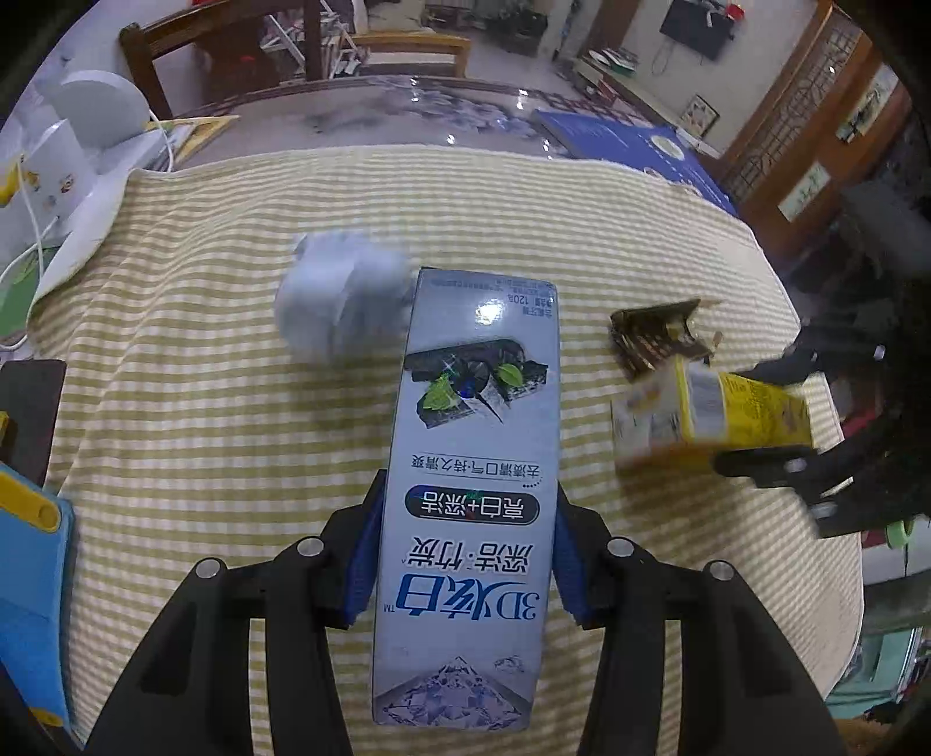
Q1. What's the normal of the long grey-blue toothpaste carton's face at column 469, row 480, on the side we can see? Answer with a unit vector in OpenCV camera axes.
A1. x=0.07, y=-0.37, z=-0.93

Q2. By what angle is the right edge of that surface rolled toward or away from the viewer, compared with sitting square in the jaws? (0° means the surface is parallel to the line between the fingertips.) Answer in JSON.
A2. {"direction": "away", "degrees": 3}

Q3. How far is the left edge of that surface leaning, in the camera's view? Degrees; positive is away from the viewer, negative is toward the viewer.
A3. -4

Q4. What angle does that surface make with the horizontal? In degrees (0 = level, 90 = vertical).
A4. 7 degrees

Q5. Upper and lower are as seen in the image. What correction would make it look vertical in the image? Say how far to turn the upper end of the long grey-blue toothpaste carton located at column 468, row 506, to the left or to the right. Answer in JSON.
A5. {"turn": "left", "degrees": 5}

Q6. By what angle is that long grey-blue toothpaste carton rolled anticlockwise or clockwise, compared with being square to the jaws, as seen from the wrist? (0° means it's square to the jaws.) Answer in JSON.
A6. {"direction": "clockwise", "degrees": 6}

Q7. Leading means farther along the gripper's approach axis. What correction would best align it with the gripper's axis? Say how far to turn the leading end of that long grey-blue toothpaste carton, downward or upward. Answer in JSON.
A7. {"turn": "down", "degrees": 54}

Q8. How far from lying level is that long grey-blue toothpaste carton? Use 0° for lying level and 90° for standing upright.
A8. 4 degrees

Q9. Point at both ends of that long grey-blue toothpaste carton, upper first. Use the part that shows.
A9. column 487, row 271 and column 446, row 735

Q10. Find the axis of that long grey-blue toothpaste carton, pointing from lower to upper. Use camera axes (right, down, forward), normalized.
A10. x=0.09, y=-0.92, z=0.39

